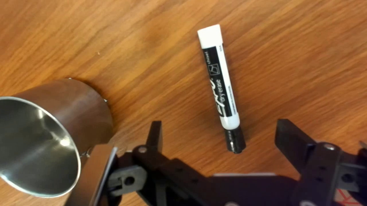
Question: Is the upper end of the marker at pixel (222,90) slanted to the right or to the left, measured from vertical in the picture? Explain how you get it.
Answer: Ends: upper (208,27); lower (237,153)
Result: left

